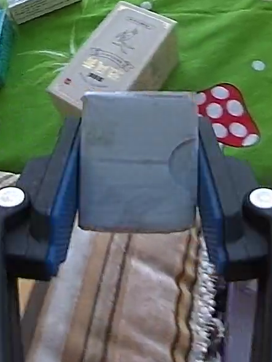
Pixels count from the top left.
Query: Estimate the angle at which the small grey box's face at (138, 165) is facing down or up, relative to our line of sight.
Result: 0 degrees
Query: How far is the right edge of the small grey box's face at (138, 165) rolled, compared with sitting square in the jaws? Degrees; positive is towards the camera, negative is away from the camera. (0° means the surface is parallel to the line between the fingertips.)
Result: 2
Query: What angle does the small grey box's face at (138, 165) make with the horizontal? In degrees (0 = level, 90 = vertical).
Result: 21 degrees
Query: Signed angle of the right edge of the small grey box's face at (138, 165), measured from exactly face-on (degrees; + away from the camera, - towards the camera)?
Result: -2
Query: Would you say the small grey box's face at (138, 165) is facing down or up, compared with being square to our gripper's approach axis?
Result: up
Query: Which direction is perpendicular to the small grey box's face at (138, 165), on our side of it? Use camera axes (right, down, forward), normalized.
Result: [-0.04, 0.05, -1.00]
